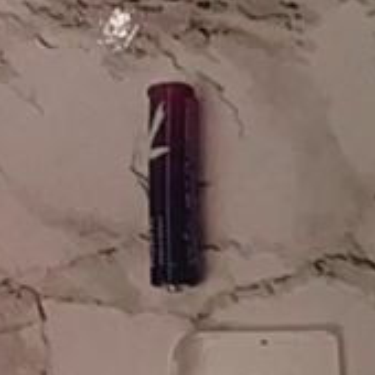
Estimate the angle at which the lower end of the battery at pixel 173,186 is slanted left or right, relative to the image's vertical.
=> right by 1 deg
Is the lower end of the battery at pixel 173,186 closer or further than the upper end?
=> closer
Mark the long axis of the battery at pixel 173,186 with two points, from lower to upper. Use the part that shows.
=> 176,290 and 174,82
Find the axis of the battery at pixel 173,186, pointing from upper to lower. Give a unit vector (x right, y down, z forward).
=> [0.01, 0.98, -0.18]
